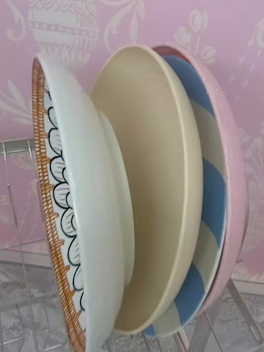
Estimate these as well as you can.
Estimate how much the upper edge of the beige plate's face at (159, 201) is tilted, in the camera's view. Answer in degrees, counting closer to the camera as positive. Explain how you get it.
Normal (right, down, forward): [-0.91, -0.07, -0.41]
Result: -5
